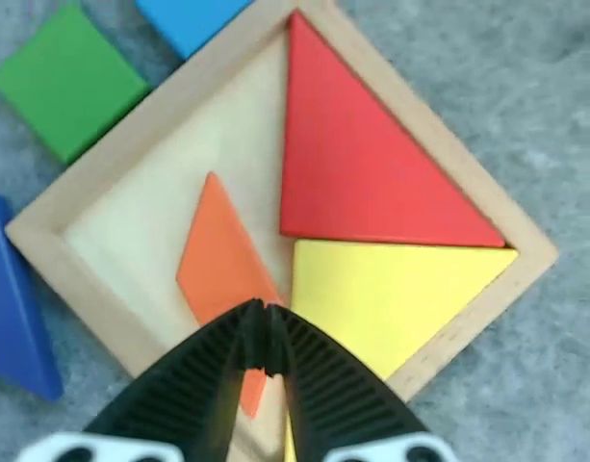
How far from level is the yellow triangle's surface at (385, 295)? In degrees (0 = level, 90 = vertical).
2°

